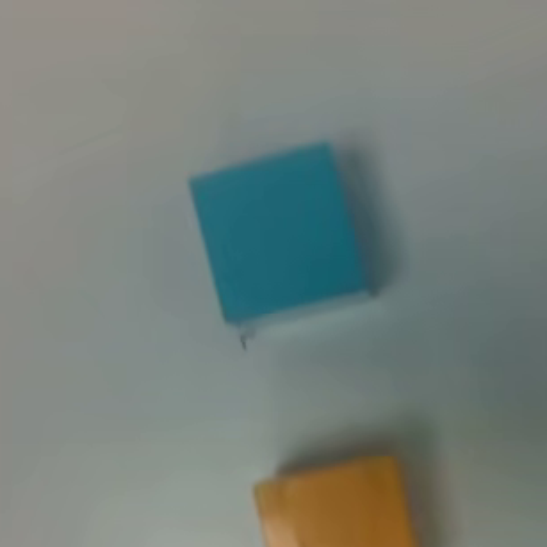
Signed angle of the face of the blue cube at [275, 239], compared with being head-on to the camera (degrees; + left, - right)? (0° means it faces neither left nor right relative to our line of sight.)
6
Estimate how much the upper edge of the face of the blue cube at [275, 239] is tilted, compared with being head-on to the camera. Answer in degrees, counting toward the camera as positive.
-12
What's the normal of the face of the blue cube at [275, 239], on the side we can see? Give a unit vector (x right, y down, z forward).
[-0.10, -0.17, -0.98]
